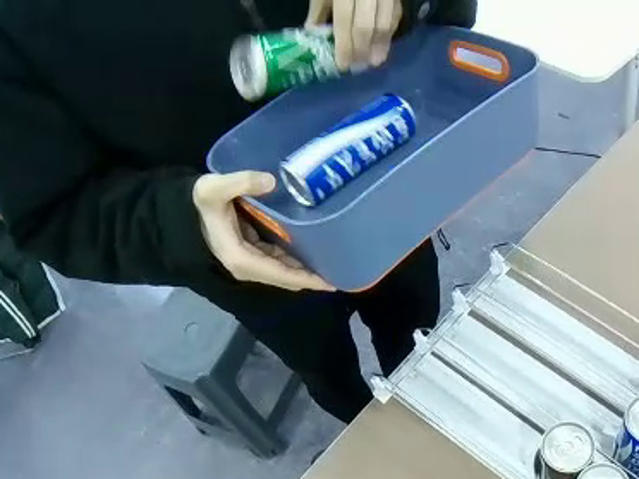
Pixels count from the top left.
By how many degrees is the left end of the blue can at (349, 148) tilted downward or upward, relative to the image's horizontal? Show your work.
Ends: left (288, 190); right (411, 108)
Result: 34 deg down.
